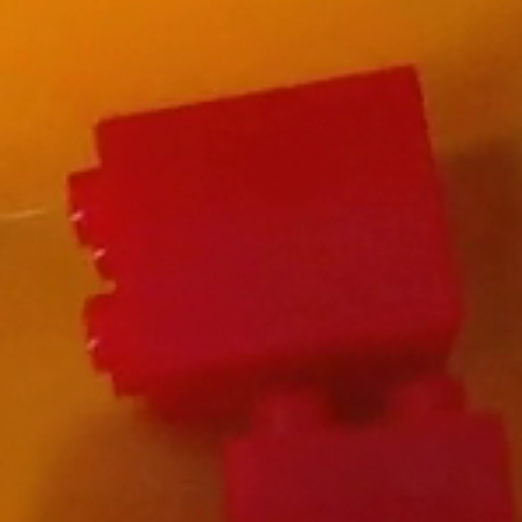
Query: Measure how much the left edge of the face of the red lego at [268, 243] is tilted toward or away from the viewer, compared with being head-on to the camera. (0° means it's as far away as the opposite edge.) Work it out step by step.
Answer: Normal (right, down, forward): (-0.06, -0.25, -0.97)
Result: 3° away from the viewer.
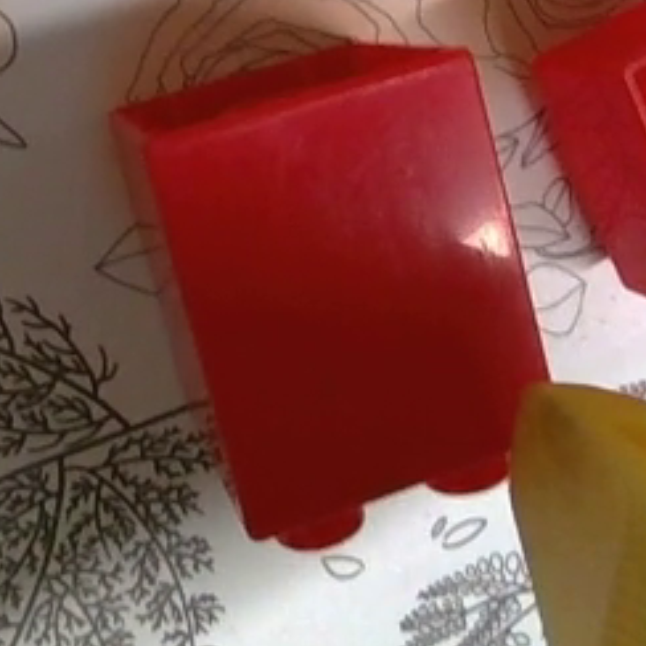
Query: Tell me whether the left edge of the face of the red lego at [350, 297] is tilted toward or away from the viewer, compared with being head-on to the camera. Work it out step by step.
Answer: Normal (right, down, forward): (0.31, 0.28, -0.91)
Result: Toward the viewer.
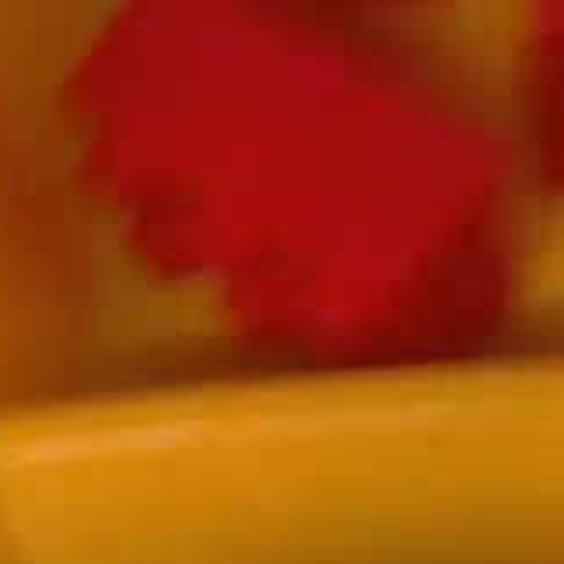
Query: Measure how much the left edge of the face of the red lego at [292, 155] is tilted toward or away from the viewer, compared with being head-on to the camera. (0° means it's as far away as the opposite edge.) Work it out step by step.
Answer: Normal (right, down, forward): (-0.25, -0.42, -0.87)
Result: 16° away from the viewer.
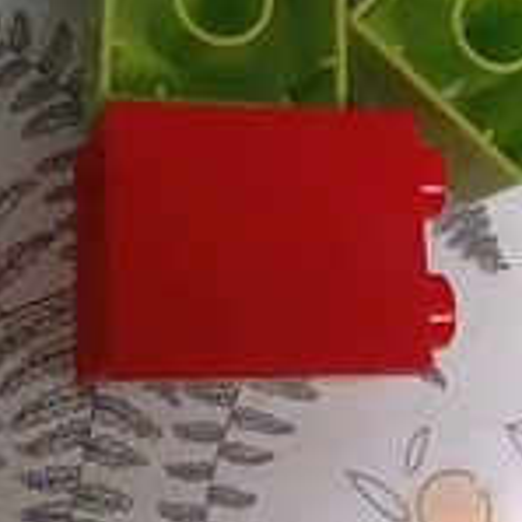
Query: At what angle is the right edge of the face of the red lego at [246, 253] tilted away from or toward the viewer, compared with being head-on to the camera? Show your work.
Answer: Normal (right, down, forward): (0.24, -0.10, -0.97)
Result: 13° away from the viewer.
